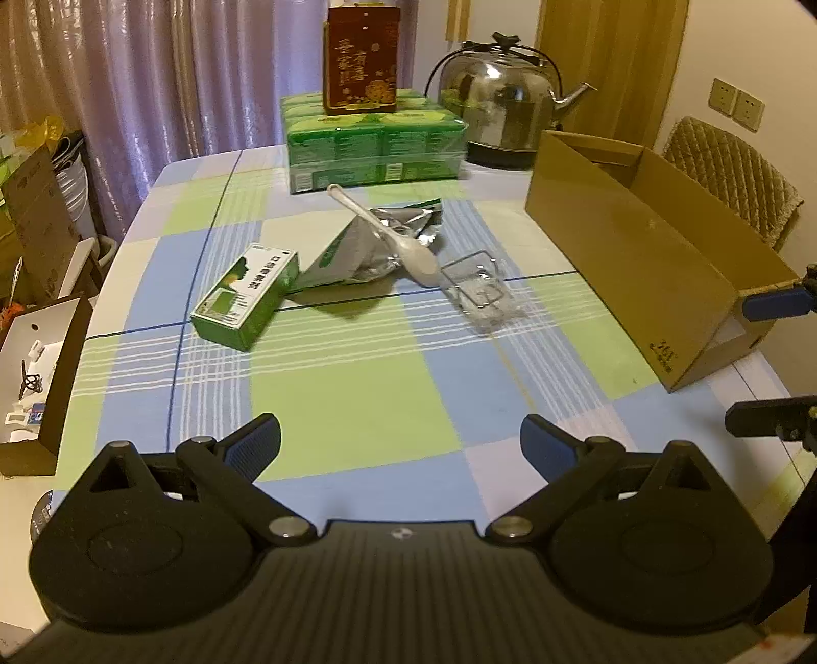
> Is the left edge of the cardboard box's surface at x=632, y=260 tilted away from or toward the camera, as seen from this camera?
away from the camera
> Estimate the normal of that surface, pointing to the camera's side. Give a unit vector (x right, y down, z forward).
[-0.96, 0.17, -0.20]
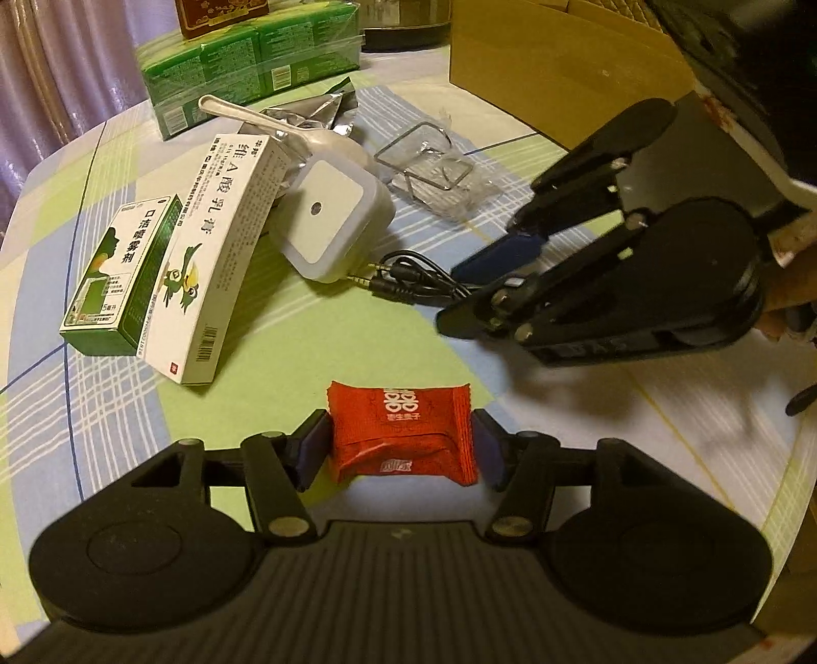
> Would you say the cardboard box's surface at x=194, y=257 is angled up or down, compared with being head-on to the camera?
up
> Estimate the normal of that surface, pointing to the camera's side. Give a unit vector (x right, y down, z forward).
[-0.22, -0.09, -0.97]
